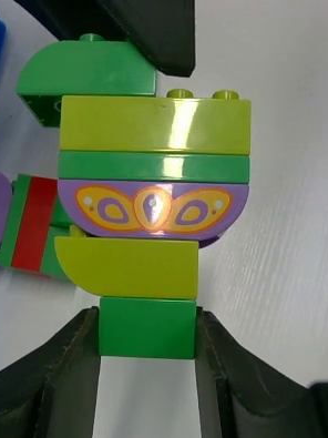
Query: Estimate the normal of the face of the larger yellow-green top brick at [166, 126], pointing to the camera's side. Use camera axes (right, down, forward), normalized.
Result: x=-0.01, y=-0.17, z=-0.98
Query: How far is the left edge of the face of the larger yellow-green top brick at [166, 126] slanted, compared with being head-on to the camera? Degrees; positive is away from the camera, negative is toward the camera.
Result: 0
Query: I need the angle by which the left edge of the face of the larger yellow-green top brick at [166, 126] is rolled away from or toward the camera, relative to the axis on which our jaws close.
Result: 0°
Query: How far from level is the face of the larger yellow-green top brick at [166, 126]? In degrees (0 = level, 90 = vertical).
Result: 6°
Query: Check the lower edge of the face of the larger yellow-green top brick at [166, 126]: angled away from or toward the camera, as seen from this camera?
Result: toward the camera
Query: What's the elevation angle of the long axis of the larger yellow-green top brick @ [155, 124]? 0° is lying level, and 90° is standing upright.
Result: 1°
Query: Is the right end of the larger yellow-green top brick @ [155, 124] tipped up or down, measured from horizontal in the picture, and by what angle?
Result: 0°
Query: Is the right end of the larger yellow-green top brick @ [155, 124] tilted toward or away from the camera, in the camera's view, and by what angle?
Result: 2° toward the camera
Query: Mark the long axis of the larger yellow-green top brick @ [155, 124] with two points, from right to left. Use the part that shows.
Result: [251, 125] and [58, 124]
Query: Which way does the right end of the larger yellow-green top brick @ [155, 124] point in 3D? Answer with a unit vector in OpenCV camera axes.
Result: x=1.00, y=0.01, z=-0.02
